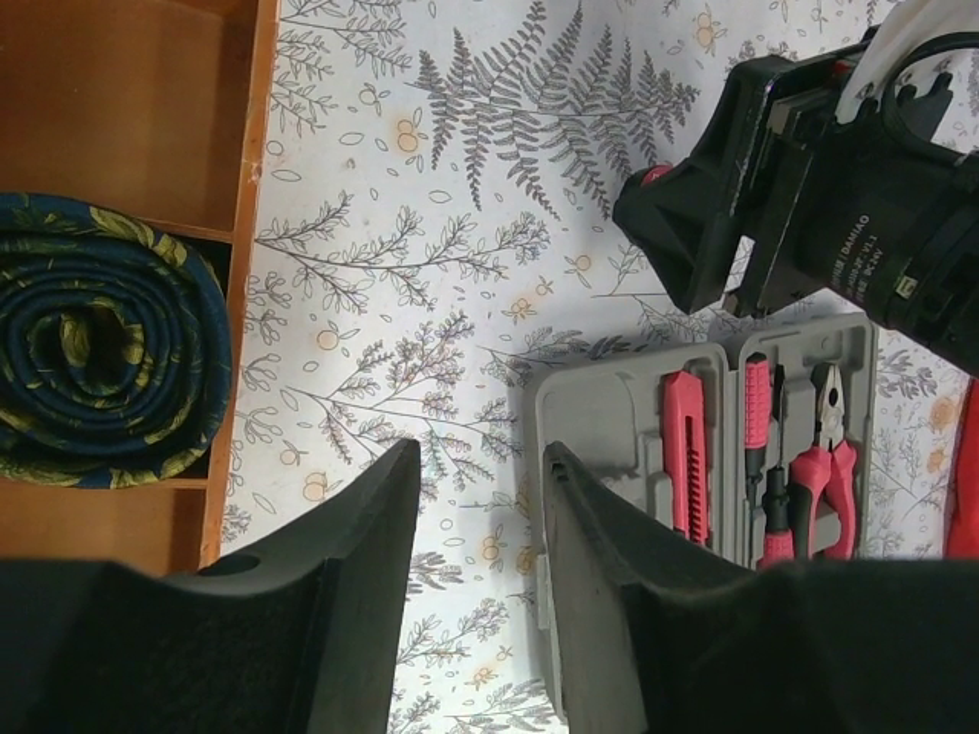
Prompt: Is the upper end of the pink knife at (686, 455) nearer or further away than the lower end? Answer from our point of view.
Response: Nearer

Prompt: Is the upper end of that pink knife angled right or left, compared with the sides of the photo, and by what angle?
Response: 3° left

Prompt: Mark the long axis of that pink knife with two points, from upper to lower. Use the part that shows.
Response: (681, 370) and (691, 543)

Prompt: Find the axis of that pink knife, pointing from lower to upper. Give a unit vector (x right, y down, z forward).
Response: [-0.13, -0.97, -0.19]

